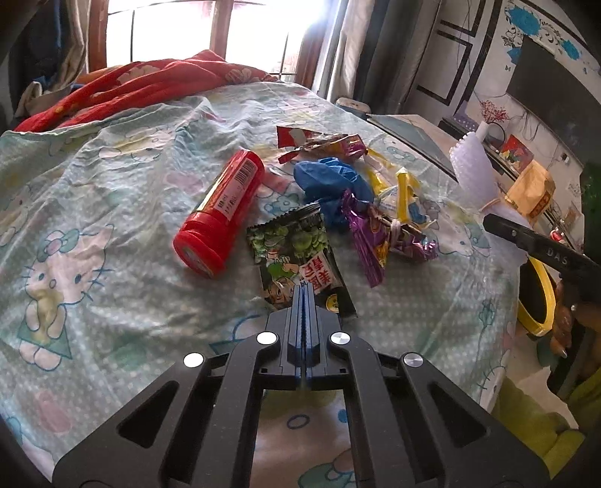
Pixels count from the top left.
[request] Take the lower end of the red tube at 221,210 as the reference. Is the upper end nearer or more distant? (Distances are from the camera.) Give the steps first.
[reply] Ends: upper 255,153; lower 190,269
Axis, lower to upper (right, down, forward): x=0.16, y=-0.76, z=0.63
Result: more distant
